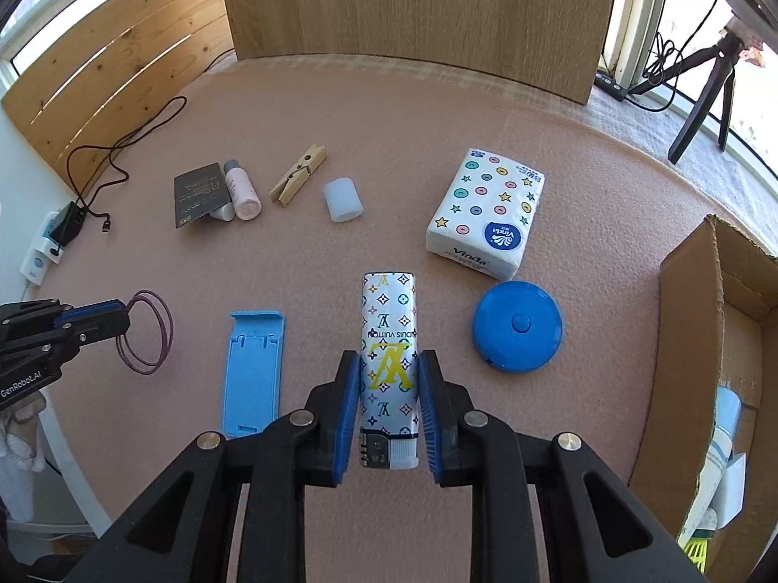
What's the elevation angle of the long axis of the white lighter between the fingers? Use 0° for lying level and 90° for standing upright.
1°
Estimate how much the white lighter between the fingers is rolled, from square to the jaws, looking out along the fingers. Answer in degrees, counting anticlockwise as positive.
3
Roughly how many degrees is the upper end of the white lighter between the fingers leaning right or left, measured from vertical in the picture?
left by 2°
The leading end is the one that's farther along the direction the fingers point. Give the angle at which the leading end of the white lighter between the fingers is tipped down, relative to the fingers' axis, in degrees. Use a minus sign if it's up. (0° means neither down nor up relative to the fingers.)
-51
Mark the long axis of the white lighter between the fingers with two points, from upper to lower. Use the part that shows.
(385,272) and (392,470)
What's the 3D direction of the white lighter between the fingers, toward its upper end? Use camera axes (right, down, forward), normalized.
x=-0.04, y=-0.93, z=0.37
